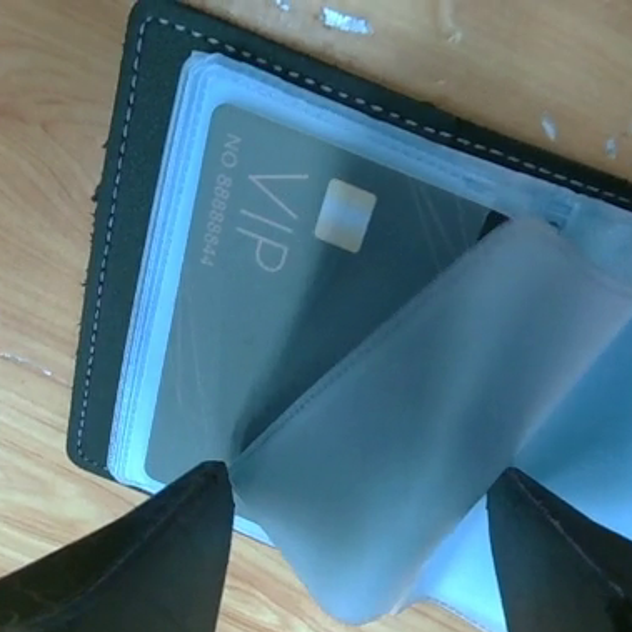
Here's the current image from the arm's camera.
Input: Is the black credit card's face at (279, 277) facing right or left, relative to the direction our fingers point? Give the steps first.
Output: Normal (right, down, forward): (-0.27, 0.37, -0.89)
Fingers: (0.05, -0.69, 0.72)
Result: Left.
